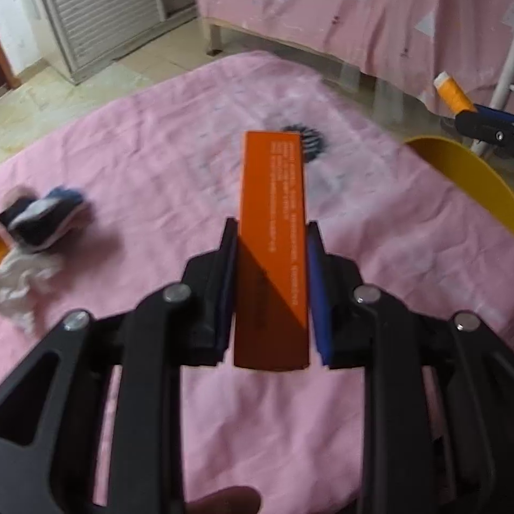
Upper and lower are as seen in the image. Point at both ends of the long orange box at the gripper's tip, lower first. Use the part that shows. (x=271, y=372) and (x=272, y=131)
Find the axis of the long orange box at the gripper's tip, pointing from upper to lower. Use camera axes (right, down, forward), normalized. [-0.02, 0.94, -0.35]
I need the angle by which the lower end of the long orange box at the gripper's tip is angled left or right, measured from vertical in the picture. 0 degrees
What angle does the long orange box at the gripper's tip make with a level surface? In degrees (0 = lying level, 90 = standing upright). 7 degrees
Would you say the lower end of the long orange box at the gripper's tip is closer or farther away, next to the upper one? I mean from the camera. closer
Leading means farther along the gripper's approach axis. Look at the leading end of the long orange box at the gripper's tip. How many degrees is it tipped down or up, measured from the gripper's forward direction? 36 degrees up
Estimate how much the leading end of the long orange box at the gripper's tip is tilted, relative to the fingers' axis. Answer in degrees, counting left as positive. 0
